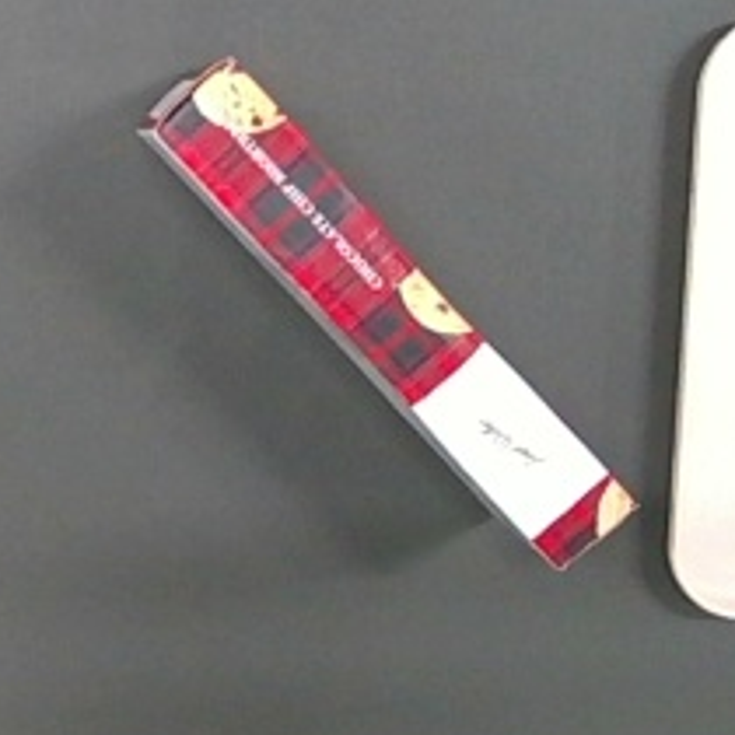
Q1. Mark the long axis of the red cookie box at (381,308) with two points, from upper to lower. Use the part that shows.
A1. (176,83) and (597,546)

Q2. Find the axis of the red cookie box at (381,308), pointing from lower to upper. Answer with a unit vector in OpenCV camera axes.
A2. x=-0.64, y=-0.72, z=-0.28

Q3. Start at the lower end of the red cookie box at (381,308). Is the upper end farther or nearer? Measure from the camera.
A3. Nearer.

